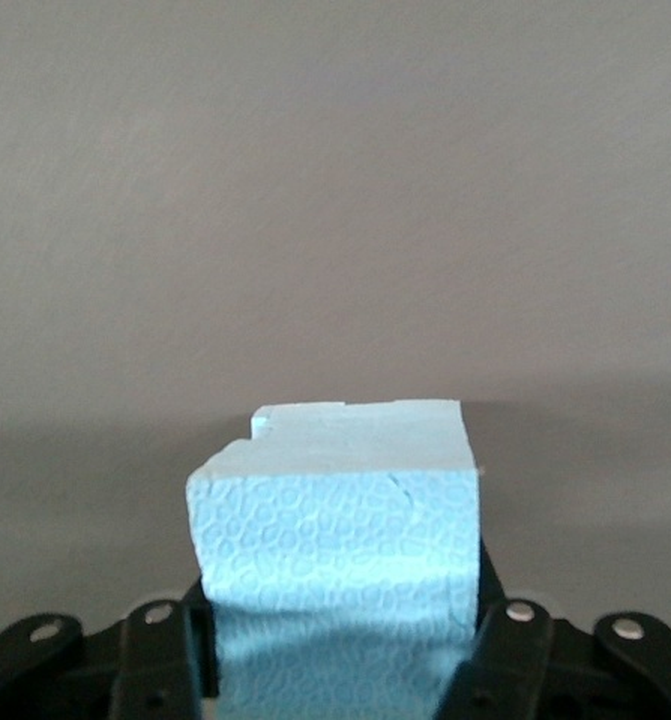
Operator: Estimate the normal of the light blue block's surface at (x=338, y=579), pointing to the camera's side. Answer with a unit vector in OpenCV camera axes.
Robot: x=-0.10, y=0.18, z=-0.98
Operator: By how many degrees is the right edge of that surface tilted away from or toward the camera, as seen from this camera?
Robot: 6° toward the camera
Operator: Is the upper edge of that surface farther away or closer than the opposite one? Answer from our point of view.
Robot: closer
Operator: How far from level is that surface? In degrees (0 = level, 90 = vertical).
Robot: 3°
